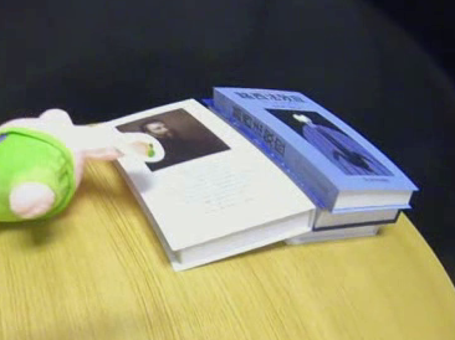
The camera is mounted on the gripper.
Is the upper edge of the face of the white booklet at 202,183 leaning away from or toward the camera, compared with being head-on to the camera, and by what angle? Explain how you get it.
Normal (right, down, forward): x=-0.02, y=-0.77, z=-0.63
Result: Away from the camera by 49 degrees.
